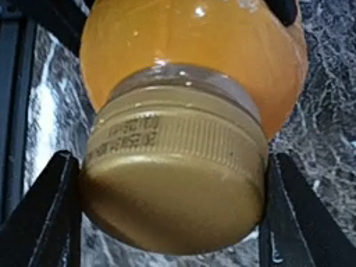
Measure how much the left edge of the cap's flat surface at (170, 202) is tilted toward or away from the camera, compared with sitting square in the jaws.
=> 5° away from the camera
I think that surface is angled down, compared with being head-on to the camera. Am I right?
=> yep
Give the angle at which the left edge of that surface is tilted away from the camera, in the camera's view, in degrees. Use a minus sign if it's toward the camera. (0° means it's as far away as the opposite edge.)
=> 8
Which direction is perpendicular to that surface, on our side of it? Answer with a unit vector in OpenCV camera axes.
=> x=-0.08, y=0.63, z=-0.77
